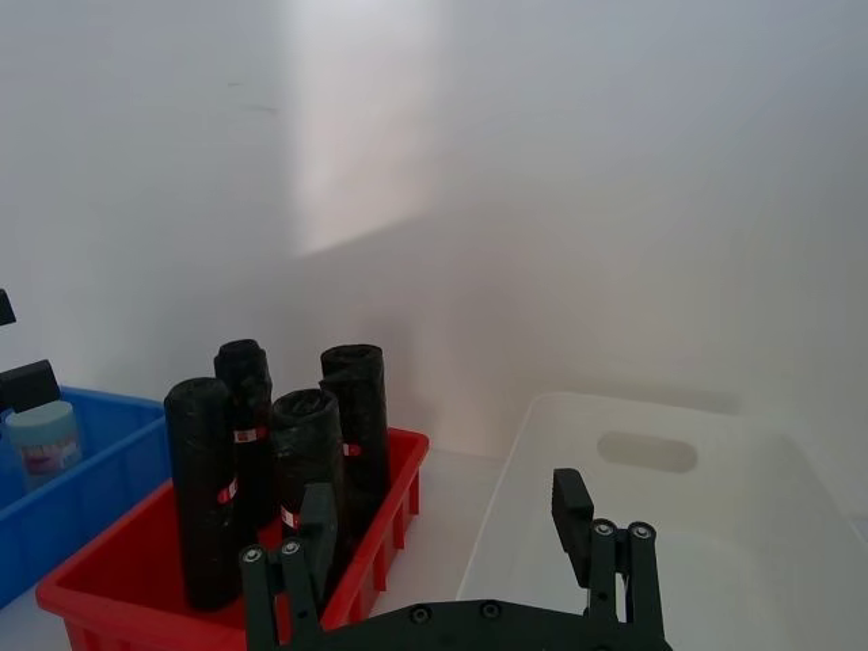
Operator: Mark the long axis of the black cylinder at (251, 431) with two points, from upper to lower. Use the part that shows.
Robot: (243, 339) and (260, 526)
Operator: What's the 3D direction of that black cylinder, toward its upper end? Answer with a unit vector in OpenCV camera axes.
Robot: (0.02, -0.95, -0.30)
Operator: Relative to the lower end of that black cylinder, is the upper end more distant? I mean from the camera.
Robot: No
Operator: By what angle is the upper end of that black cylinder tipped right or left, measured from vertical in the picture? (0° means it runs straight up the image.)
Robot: 5 degrees left
